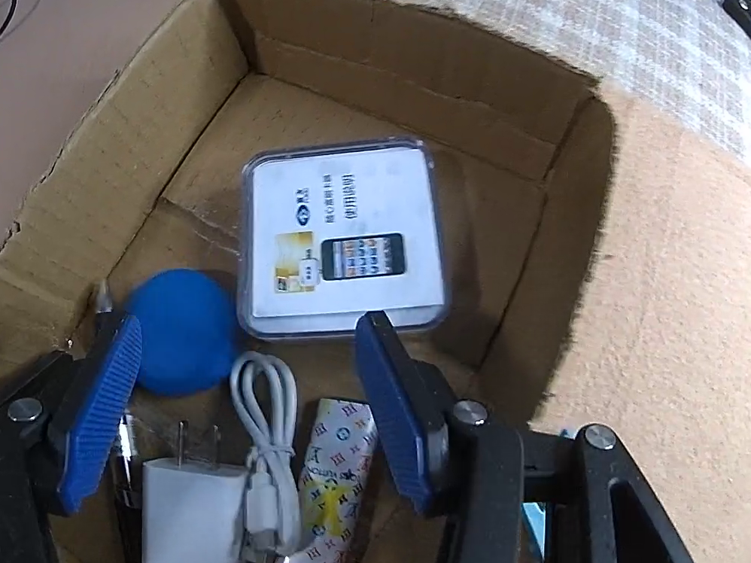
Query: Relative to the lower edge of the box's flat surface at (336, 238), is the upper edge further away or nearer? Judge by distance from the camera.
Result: Further away.
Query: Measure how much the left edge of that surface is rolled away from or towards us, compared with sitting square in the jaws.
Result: Away by 17°.
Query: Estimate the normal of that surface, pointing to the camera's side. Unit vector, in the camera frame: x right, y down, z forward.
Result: x=-0.04, y=-0.21, z=-0.98
